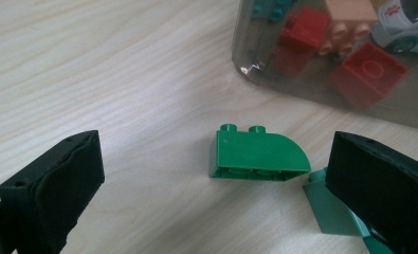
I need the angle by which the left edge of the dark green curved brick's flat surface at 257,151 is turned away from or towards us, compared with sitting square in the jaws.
towards by 2°

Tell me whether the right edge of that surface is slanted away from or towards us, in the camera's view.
away

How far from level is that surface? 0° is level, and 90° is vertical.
1°

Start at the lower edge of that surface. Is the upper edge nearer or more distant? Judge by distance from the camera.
more distant

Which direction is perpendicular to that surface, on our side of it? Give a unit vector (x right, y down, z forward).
(0.09, -0.38, -0.92)

